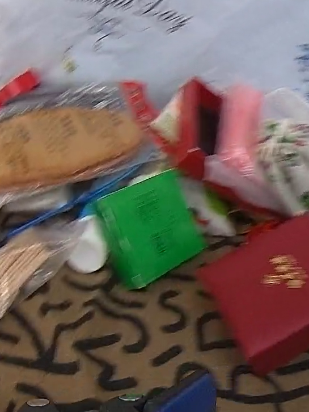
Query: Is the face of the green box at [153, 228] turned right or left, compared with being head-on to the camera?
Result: Right.
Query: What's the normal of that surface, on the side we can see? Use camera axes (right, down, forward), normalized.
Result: [0.53, -0.23, -0.82]
